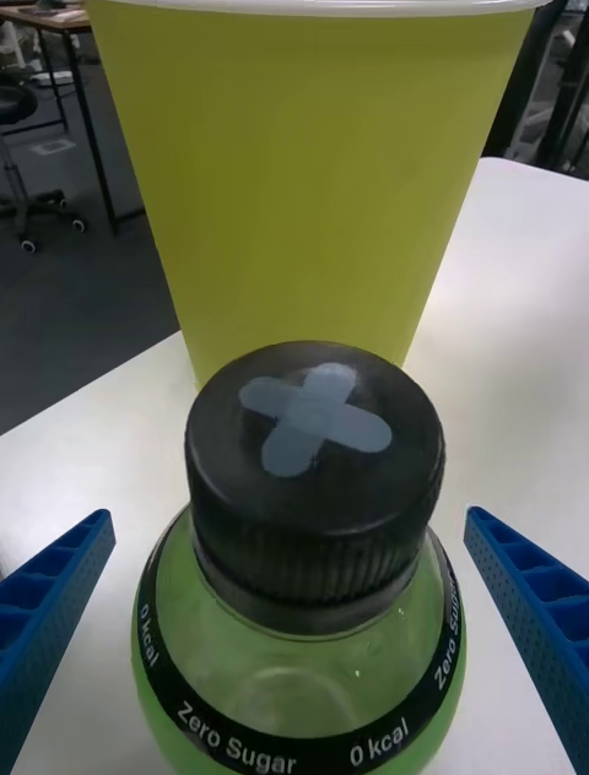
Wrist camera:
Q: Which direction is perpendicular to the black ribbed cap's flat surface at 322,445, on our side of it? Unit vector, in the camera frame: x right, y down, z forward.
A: x=0.01, y=-0.69, z=-0.73
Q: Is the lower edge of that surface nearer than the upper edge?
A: Yes
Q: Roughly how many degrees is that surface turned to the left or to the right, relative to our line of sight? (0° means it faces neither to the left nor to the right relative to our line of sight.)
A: 4 deg right
